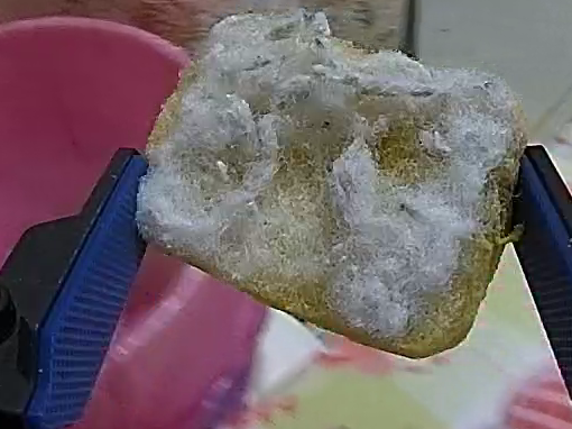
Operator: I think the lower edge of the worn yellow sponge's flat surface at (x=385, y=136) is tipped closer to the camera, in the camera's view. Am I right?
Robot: yes
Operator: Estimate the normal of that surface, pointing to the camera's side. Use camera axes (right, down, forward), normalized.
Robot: x=-0.24, y=-0.19, z=-0.95
